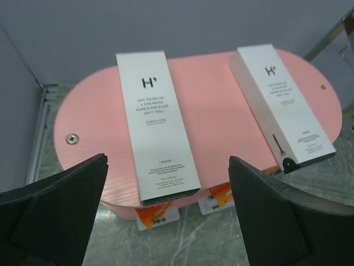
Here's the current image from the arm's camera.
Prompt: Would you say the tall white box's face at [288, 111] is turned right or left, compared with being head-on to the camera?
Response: right

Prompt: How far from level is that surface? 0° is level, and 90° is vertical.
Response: 1 degree

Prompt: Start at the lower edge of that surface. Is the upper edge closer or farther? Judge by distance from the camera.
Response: farther

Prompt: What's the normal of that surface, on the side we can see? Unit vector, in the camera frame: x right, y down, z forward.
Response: (0.15, -0.42, -0.90)

